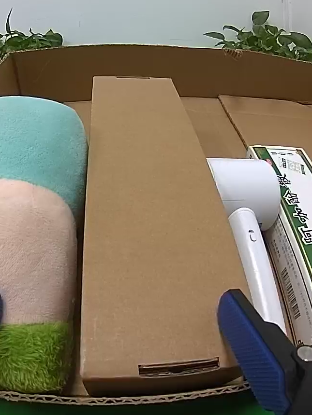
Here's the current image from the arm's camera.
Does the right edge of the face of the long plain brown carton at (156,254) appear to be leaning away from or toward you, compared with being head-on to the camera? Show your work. Normal (right, down, forward): x=0.12, y=-0.68, z=-0.72
Result: away
